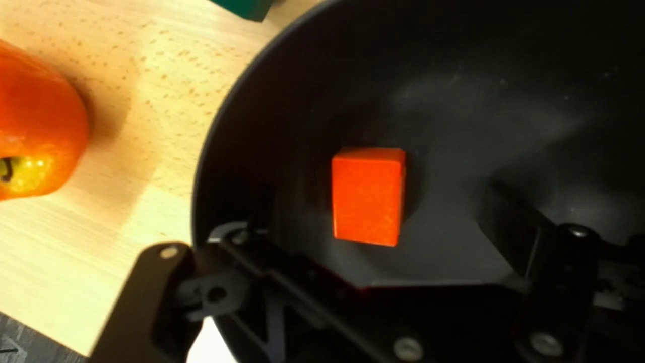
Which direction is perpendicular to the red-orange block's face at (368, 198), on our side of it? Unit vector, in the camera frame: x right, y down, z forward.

[-0.32, 0.35, -0.88]

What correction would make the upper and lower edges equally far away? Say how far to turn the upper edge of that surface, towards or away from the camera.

turn it away from the camera by 23 degrees

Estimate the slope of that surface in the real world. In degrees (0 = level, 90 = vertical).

3 degrees

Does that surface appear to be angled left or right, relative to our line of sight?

left

